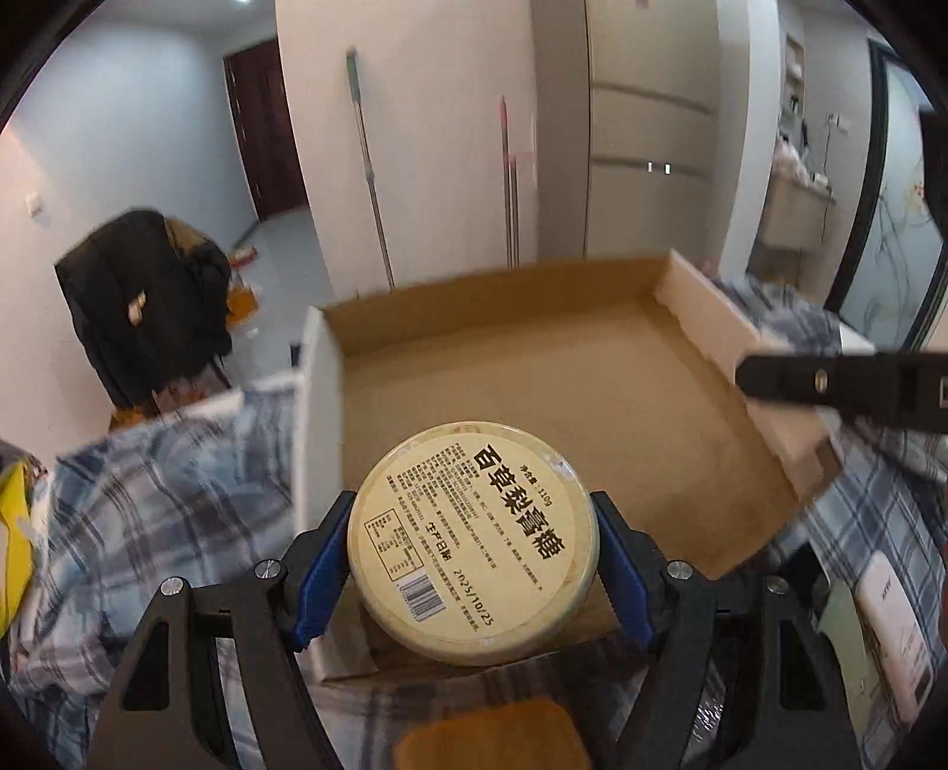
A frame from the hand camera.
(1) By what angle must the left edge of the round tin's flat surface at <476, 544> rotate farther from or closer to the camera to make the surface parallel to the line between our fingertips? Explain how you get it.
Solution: Normal (right, down, forward): (-0.07, -0.58, -0.81)
Line between the fingertips: (1.00, 0.01, 0.01)
Result: turn it closer to the camera by 5 degrees
